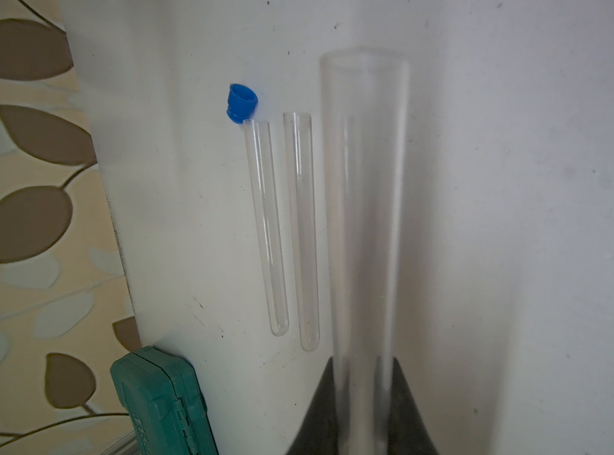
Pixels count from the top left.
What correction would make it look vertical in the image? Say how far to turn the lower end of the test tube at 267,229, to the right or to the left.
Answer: turn it to the left by 7°
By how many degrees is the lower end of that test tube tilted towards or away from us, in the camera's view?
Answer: away from us by 14°
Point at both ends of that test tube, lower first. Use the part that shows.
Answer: 280,335 and 254,119
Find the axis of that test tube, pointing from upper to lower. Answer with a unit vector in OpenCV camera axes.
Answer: (0.09, 0.97, 0.22)
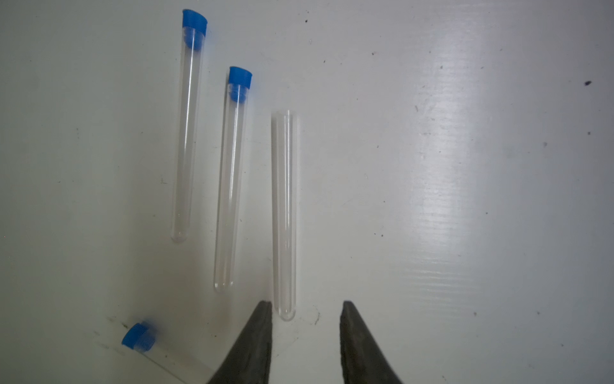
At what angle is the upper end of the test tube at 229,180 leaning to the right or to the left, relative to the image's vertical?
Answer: to the right by 4°
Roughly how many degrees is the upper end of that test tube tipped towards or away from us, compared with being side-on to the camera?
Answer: towards us by 5°
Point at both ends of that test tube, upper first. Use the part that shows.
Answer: 237,67 and 222,292
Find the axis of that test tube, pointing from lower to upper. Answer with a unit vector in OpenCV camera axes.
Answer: (0.10, -0.99, -0.08)
